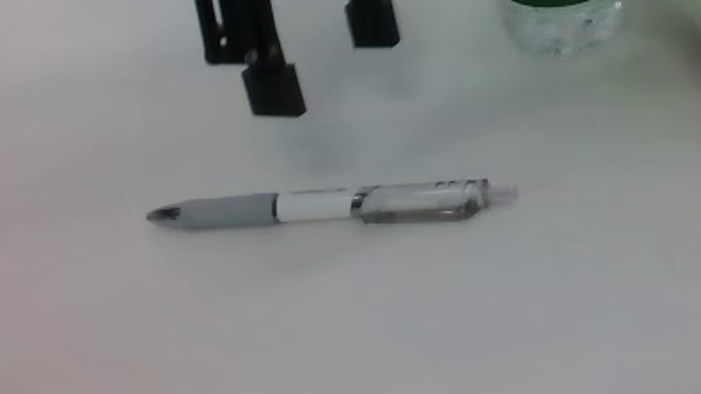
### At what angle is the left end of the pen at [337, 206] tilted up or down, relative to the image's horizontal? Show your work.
Ends: left [148, 216]; right [517, 197]
Result: 3° down

